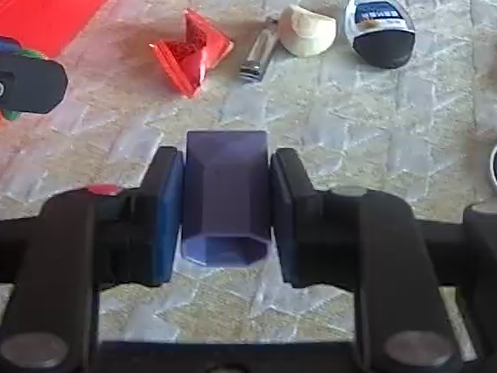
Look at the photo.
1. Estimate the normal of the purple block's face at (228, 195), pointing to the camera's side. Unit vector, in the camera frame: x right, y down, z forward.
(-0.03, -0.53, -0.85)
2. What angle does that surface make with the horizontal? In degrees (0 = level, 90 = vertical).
5°
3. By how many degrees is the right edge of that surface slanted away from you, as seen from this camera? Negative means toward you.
-4
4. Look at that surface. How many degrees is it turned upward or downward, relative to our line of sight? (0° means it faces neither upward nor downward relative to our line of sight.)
31° upward
